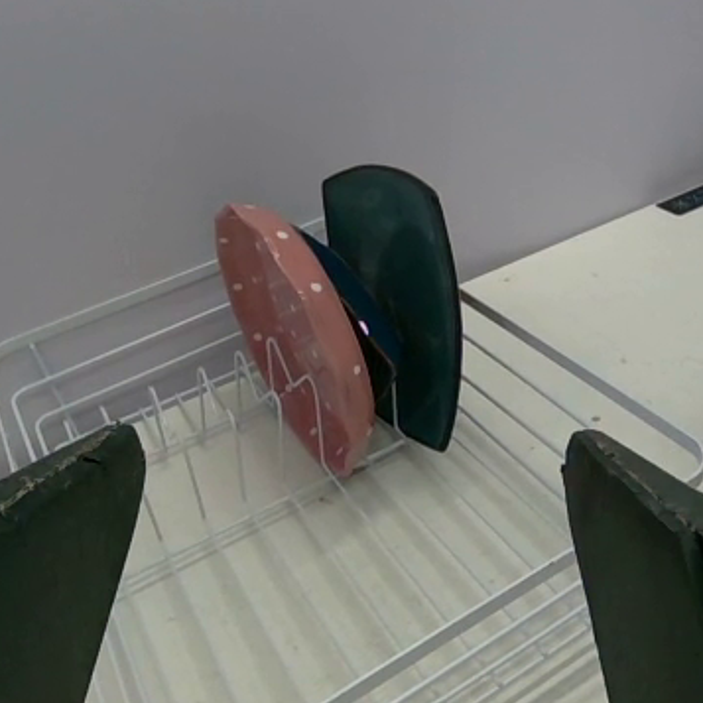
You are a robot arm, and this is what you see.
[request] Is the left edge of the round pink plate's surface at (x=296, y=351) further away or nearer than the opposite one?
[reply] further away
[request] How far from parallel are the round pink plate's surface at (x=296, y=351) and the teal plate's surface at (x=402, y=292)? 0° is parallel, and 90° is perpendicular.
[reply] 9 degrees
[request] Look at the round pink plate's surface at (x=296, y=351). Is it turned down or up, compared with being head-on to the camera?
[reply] down
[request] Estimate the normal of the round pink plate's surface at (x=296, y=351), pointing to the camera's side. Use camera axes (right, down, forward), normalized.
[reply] (-0.88, 0.36, -0.32)
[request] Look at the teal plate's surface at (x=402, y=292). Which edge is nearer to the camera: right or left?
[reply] right
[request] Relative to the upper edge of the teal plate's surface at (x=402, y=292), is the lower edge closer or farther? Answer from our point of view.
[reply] farther
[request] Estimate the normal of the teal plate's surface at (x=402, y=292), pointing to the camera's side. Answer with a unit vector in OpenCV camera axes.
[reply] (-0.92, 0.20, -0.34)
